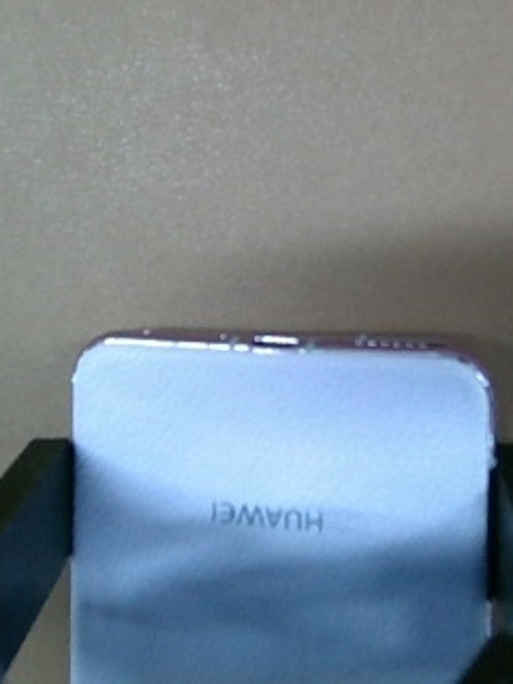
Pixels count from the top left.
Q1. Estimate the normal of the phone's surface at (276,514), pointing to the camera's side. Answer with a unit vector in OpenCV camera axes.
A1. (-0.19, 0.16, -0.97)

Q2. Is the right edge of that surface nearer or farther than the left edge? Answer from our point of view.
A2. Nearer.

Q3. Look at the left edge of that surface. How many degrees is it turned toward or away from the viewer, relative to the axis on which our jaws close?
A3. 5 deg away.

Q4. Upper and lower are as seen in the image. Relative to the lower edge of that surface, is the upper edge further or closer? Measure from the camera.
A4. Closer.

